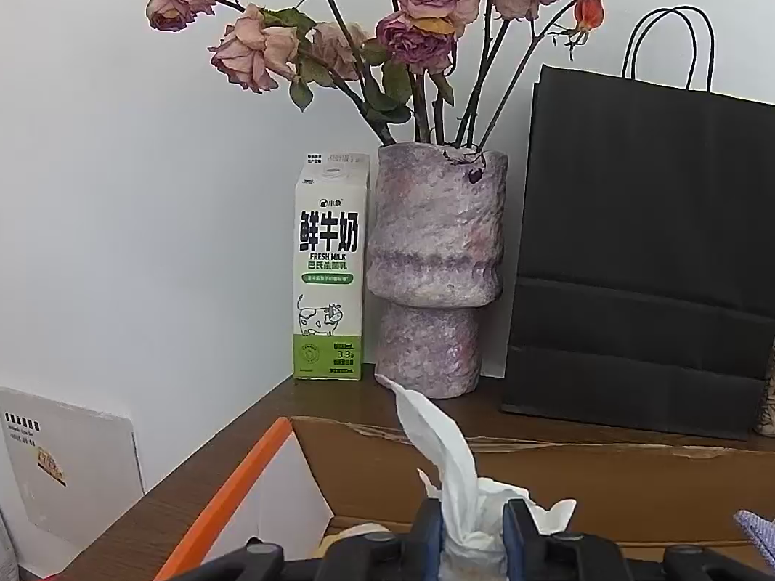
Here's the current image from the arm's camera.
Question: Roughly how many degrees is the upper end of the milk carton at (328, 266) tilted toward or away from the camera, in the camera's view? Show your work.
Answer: Ends: upper (330, 153); lower (331, 379)
Axis, lower to upper (right, down, forward): [0.00, -0.99, -0.16]
Result: 7° toward

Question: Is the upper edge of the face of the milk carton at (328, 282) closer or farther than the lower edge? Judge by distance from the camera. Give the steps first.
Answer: Normal (right, down, forward): [-0.03, 0.16, -0.99]
Result: Closer

